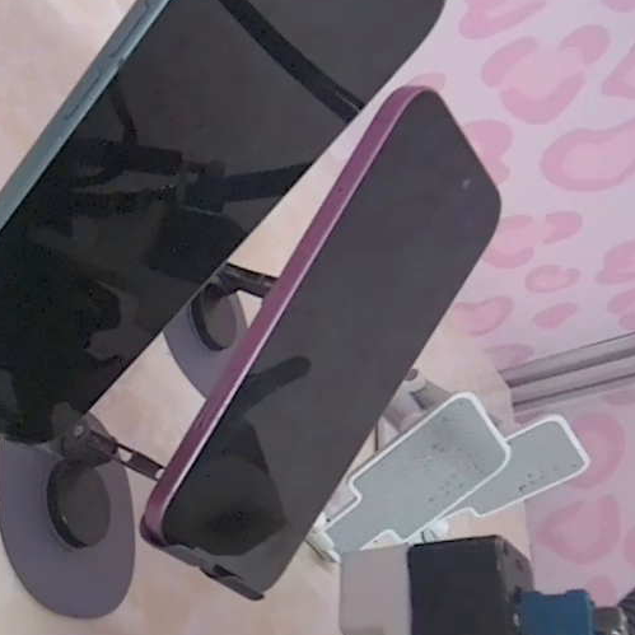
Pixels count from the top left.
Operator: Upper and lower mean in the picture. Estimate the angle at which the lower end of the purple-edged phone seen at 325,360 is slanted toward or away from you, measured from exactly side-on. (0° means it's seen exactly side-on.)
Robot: 12 degrees toward
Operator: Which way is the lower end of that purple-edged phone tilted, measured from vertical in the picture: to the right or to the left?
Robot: Left
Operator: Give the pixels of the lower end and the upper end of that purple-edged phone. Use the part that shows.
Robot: 199,572 and 474,108
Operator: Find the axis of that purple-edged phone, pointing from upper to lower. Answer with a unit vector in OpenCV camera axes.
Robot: [-0.48, 0.85, -0.22]
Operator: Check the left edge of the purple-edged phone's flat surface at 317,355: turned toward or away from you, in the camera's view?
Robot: Toward
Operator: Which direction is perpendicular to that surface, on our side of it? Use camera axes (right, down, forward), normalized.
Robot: [0.74, 0.26, -0.61]
